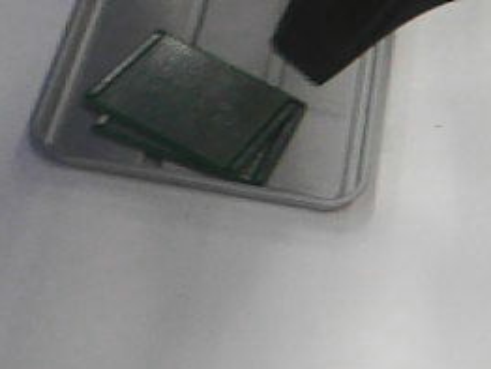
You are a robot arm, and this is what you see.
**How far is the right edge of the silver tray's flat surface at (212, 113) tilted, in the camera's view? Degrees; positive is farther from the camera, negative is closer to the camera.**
0

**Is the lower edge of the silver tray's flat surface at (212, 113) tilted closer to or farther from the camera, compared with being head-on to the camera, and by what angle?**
Closer by 47°

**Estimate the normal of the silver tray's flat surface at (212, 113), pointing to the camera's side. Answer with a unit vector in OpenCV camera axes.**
x=0.02, y=-0.68, z=-0.73

